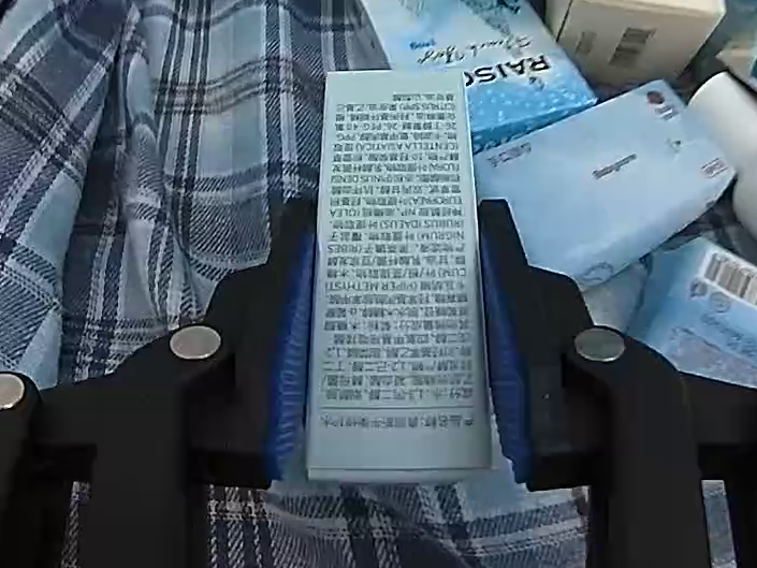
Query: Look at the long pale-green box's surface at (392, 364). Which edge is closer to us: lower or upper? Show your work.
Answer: Normal (right, down, forward): [-0.02, -0.27, -0.96]
Result: Lower.
